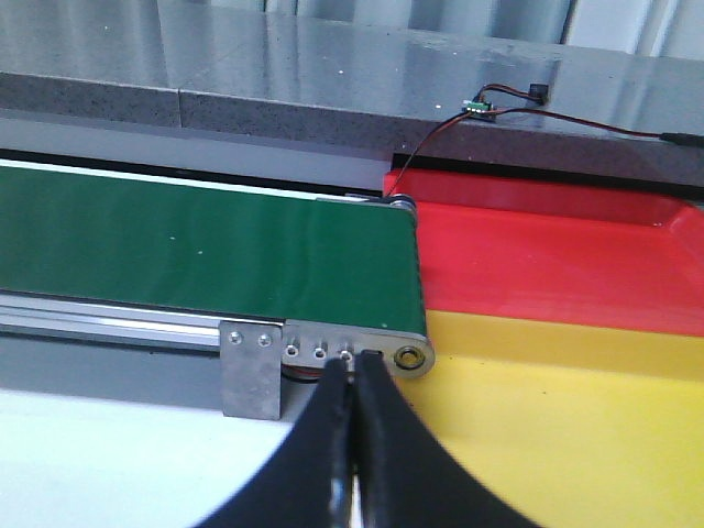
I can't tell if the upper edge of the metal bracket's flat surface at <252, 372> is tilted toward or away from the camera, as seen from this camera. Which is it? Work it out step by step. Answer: Normal (right, down, forward): x=-0.04, y=0.53, z=-0.85
Result: Toward the camera
